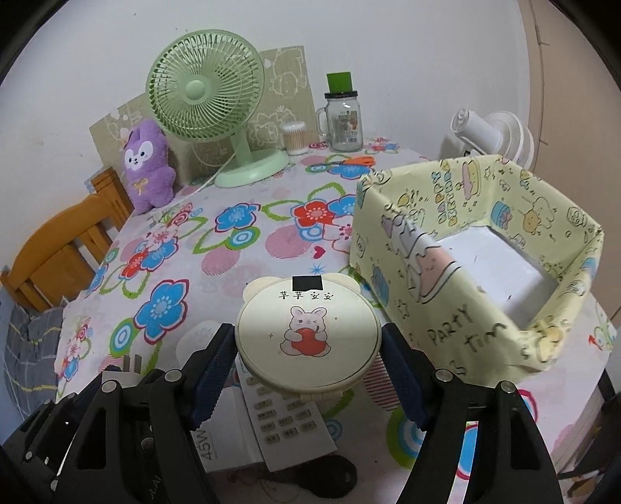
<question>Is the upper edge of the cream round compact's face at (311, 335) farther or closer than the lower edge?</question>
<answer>Farther</answer>
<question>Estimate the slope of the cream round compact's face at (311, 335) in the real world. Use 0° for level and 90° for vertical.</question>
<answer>12°</answer>
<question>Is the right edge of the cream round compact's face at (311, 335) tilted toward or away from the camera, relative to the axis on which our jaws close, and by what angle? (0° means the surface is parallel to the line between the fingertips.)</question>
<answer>1° away</answer>
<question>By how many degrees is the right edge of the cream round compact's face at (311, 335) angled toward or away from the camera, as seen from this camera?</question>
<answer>2° away</answer>
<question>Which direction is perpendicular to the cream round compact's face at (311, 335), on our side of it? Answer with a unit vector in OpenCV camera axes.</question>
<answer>x=0.02, y=-0.82, z=-0.57</answer>
